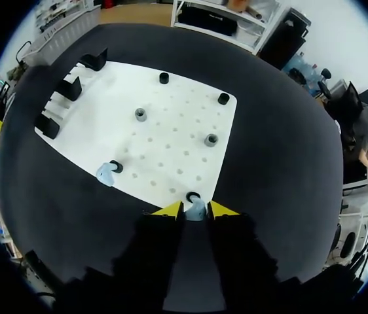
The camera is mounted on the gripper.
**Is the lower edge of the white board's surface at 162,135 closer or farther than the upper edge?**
Closer

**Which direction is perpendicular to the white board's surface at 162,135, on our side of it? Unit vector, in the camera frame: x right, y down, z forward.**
(0.09, -0.23, -0.97)

